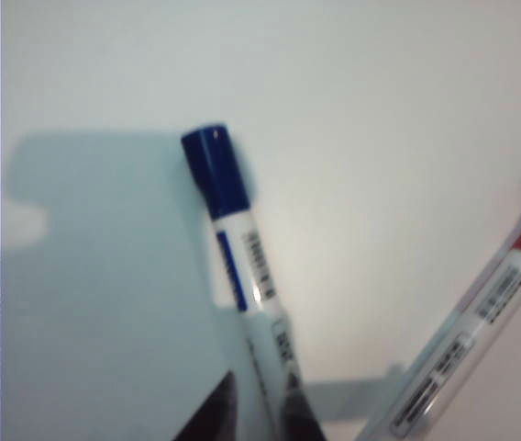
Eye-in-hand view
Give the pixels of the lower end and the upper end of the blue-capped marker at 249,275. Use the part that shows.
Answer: 296,434 and 204,126
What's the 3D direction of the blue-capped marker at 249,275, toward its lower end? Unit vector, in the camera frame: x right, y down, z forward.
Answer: x=0.29, y=0.96, z=0.00
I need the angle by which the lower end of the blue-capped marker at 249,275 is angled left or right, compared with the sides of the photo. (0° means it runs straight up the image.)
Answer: Right by 17°
